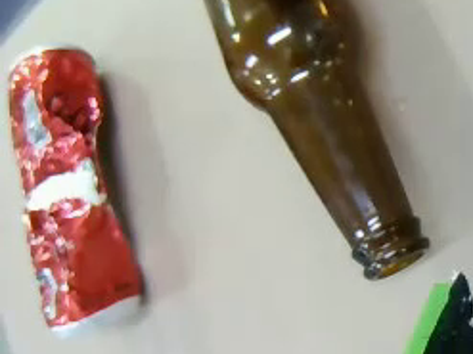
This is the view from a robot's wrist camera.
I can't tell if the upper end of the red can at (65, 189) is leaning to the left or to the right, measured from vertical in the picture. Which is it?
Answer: left
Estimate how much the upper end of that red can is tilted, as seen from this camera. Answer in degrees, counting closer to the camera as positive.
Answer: -14
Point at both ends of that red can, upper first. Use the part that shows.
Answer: (44, 49) and (99, 325)
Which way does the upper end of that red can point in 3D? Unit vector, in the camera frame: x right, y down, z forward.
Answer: [-0.26, -0.95, 0.19]
